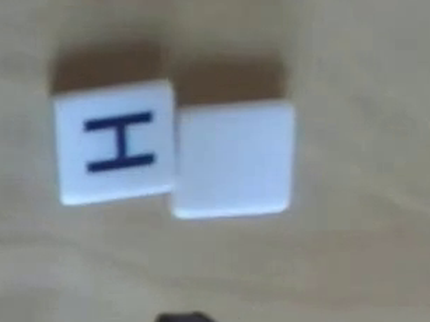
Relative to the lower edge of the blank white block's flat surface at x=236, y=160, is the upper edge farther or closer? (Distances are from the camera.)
Closer
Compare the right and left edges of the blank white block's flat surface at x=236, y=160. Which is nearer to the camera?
Left
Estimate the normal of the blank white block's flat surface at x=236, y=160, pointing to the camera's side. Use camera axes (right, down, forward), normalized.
[0.39, 0.21, -0.89]
